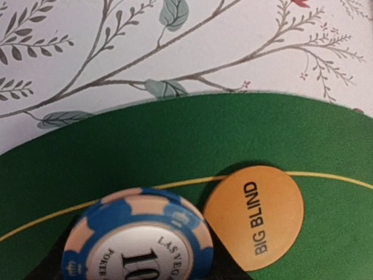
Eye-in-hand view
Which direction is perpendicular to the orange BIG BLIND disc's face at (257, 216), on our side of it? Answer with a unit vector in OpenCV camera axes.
x=0.10, y=-0.05, z=-0.99
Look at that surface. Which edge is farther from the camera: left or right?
The right edge.
